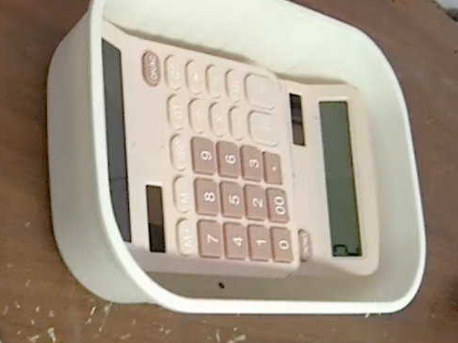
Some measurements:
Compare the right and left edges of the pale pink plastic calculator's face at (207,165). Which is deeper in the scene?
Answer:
Right
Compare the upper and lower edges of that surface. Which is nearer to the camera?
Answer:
Lower
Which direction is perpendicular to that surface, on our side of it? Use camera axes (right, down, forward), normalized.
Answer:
x=0.63, y=-0.28, z=-0.72
